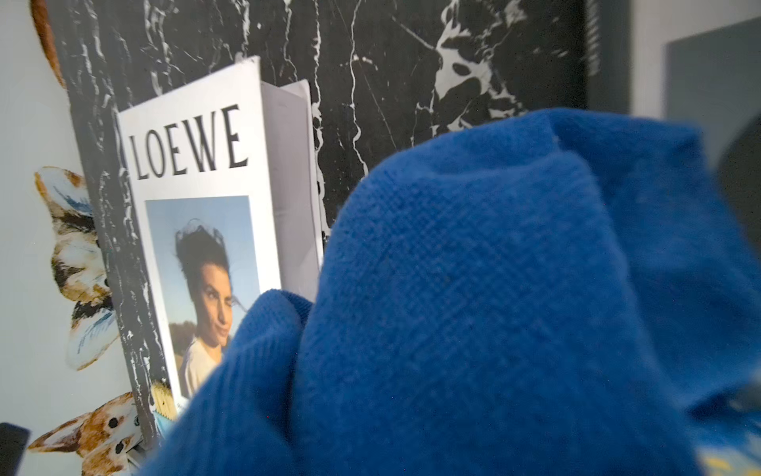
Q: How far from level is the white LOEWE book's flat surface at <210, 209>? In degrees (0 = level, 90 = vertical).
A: 2 deg.
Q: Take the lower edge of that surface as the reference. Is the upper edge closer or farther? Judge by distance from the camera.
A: Closer.
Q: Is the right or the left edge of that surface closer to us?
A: The right edge.
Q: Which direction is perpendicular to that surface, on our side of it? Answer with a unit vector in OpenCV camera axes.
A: (-0.43, 0.22, -0.88)
